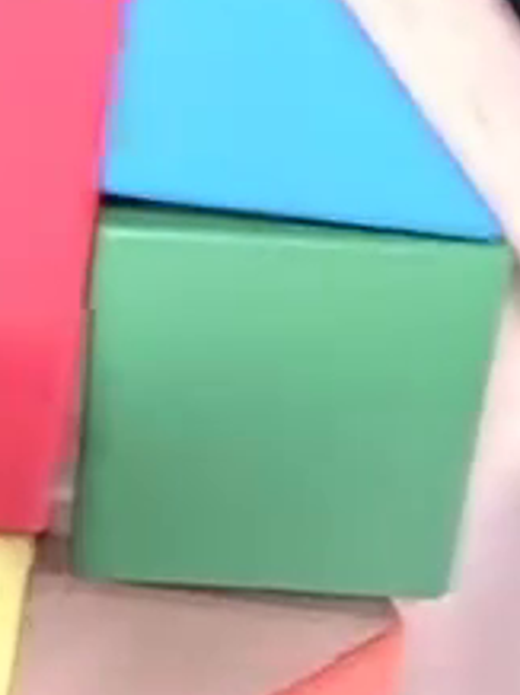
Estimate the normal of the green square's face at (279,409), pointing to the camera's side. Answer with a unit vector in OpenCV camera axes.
x=0.14, y=0.40, z=-0.91

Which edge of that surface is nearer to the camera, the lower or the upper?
Upper.

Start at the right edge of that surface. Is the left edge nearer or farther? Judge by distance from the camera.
Nearer.

